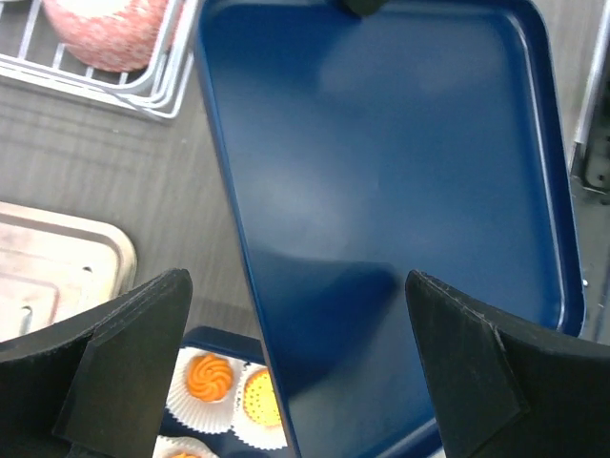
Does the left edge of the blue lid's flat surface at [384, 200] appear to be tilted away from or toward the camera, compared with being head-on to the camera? toward the camera
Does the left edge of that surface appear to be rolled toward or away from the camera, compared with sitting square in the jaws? toward the camera
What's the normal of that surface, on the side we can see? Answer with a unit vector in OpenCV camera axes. (0.45, 0.01, -0.89)
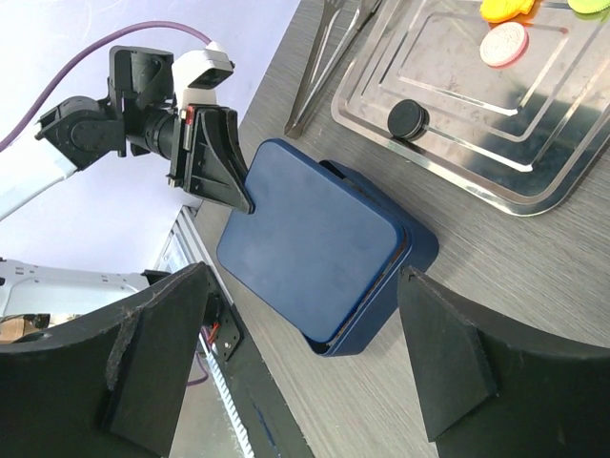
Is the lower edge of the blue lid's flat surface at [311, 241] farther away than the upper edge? yes
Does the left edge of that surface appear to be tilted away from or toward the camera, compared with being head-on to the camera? away from the camera
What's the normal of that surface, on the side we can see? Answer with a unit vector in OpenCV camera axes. (-0.48, 0.20, -0.86)
